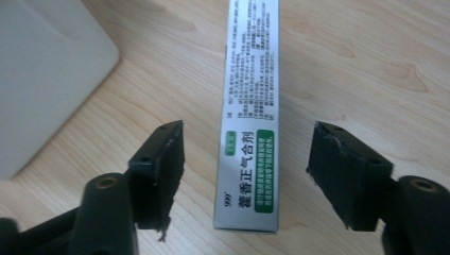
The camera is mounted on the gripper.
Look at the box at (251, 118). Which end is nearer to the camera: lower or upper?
lower
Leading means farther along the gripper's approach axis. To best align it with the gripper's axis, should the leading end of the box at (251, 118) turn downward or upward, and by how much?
turn it down by 57°
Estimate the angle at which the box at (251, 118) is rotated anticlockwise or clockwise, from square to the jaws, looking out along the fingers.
clockwise by 5°
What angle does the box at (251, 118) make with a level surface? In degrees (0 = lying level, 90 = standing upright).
1°
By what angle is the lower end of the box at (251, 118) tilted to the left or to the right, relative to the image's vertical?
left by 3°
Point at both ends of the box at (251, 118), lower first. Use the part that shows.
(245, 231) and (257, 0)
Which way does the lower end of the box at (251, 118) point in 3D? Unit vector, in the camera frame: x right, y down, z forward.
x=-0.08, y=0.96, z=-0.27
